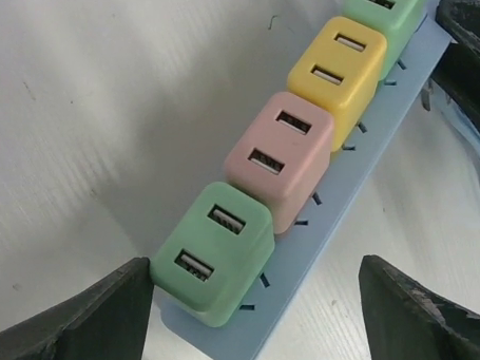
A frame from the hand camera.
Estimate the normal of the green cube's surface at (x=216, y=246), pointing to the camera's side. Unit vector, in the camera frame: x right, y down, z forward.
x=-0.01, y=-0.41, z=-0.91
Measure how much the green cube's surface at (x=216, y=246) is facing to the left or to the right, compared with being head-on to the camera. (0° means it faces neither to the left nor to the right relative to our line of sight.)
to the left by 4 degrees
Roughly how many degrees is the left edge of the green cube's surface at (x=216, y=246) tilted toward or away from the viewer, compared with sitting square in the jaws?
toward the viewer by 2 degrees
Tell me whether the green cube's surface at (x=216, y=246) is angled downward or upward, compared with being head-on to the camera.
upward
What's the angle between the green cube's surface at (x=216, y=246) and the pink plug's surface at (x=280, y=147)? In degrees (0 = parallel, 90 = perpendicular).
1 degree
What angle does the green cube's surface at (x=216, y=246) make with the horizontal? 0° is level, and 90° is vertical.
43 degrees
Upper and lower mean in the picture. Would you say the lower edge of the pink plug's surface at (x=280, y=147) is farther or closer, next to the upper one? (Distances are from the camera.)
closer
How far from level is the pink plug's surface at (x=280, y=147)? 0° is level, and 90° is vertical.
44 degrees
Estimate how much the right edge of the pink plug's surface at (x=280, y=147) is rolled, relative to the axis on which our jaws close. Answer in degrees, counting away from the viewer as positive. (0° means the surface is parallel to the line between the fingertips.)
1
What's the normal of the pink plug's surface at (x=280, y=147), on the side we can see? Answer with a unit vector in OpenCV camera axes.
x=-0.03, y=-0.39, z=-0.92
